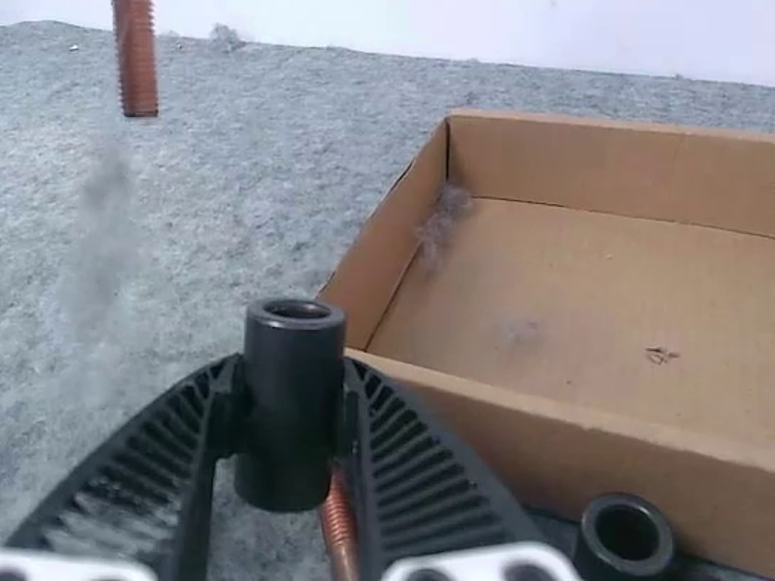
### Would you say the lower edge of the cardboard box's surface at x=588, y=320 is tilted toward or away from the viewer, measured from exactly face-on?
Toward.

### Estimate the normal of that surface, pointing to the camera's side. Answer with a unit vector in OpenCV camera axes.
x=-0.05, y=-0.75, z=-0.66

